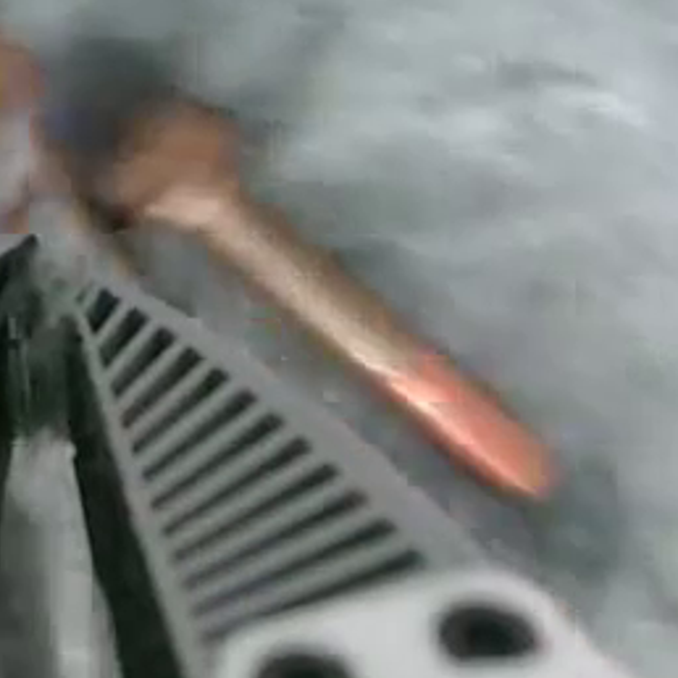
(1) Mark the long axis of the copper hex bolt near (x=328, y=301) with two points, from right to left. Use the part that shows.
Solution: (x=548, y=488) and (x=133, y=134)
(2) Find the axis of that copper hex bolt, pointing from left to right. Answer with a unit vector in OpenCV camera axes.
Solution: [0.68, 0.57, 0.46]
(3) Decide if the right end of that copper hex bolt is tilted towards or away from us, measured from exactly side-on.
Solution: Away from us
